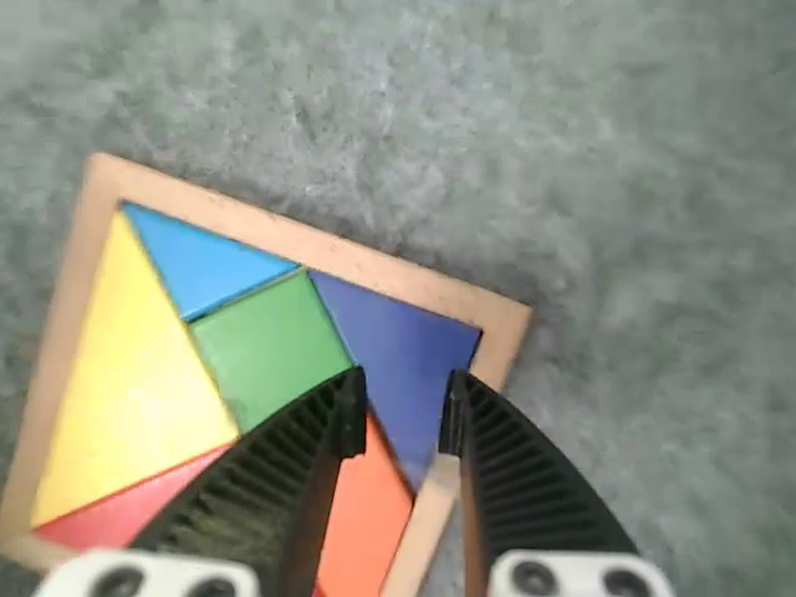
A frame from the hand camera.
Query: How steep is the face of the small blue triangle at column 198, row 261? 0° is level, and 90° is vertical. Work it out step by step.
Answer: Normal (right, down, forward): (-0.03, 0.14, -0.99)
Up: (-0.04, 0.16, -0.99)
Result: 1°
